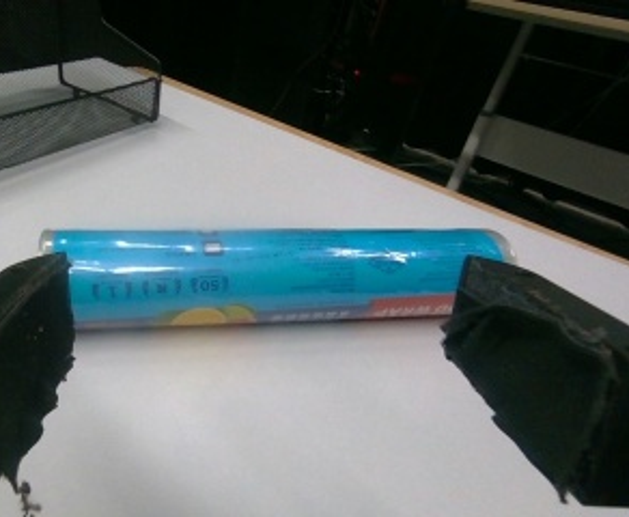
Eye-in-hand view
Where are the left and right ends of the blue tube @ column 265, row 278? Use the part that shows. column 41, row 278 and column 512, row 277
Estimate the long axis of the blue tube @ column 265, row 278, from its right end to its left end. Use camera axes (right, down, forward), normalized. (-0.92, -0.01, -0.39)
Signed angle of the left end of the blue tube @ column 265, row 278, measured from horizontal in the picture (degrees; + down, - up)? 0
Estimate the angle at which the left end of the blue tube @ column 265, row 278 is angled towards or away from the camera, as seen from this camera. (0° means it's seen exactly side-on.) towards by 21°
